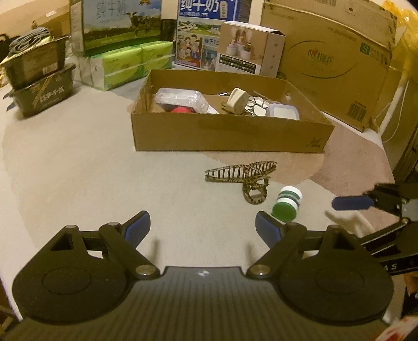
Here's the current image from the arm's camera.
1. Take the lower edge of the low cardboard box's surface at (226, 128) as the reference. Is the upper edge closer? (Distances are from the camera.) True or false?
true
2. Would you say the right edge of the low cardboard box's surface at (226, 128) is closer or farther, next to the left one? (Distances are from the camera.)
farther
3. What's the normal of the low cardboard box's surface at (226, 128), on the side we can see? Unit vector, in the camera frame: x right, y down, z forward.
x=0.13, y=0.73, z=-0.67
